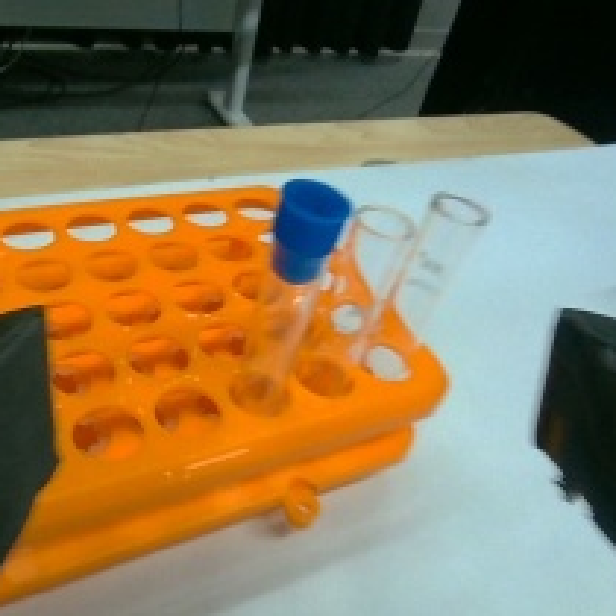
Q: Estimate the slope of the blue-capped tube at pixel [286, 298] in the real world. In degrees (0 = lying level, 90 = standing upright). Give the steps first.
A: Ends: lower [254, 412]; upper [319, 182]
Axis, upper to lower (right, down, forward): (-0.22, 0.67, 0.71)
Up: (0.24, -0.75, -0.62)
Result: 83 degrees
